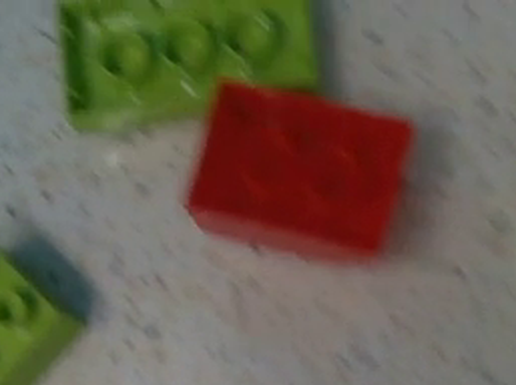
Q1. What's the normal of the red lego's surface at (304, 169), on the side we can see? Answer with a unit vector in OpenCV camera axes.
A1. (-0.15, -0.35, -0.93)

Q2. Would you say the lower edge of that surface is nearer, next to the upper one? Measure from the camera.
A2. yep

